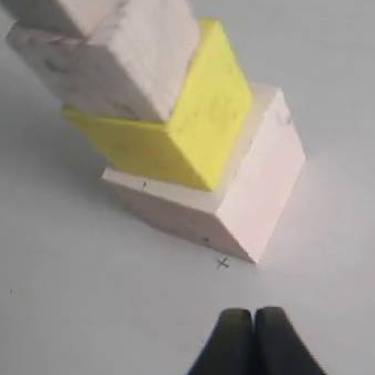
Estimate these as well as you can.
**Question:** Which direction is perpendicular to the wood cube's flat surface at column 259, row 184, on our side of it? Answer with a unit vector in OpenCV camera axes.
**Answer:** x=0.81, y=0.28, z=-0.52

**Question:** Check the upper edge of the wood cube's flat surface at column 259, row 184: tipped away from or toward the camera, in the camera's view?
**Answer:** Toward the camera

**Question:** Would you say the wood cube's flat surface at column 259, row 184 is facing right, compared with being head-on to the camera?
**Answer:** Yes

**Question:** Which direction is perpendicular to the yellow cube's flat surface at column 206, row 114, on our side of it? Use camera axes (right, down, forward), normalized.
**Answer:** x=0.81, y=0.27, z=-0.53

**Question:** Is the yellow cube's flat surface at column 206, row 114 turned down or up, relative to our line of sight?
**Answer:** Down

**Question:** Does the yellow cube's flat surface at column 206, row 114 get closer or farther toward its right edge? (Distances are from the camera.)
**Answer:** Farther

